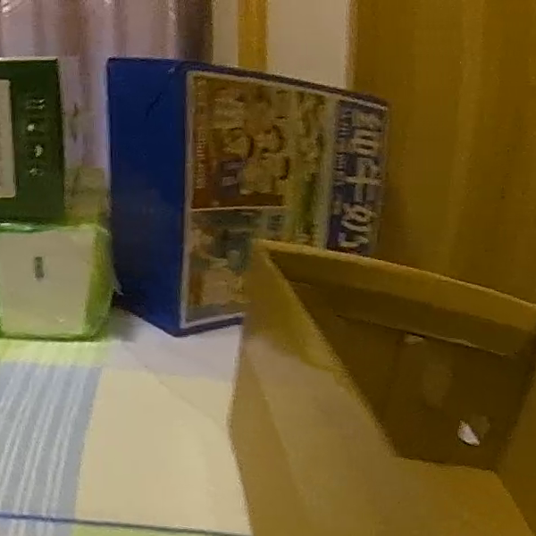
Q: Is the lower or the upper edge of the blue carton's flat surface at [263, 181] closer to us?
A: Upper
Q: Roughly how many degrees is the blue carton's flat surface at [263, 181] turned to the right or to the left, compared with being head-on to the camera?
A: 49° right
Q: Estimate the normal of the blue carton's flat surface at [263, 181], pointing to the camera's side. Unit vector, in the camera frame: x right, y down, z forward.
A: [0.73, 0.28, -0.62]
